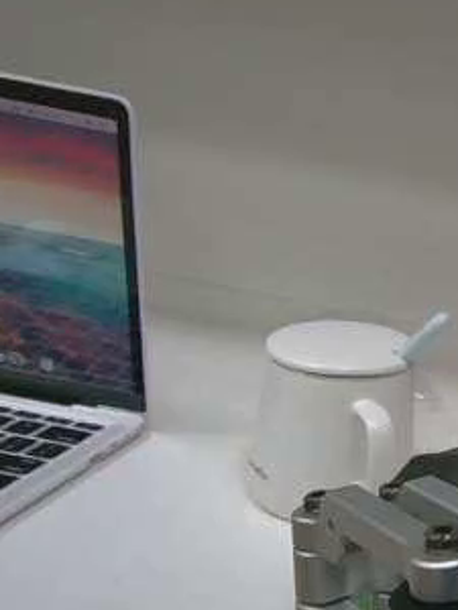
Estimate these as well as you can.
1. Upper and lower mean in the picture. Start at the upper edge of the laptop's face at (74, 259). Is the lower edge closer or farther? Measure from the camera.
Farther
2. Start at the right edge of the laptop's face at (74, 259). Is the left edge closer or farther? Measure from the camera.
Farther
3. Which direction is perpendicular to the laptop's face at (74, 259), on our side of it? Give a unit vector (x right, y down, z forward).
(-0.47, 0.40, -0.79)
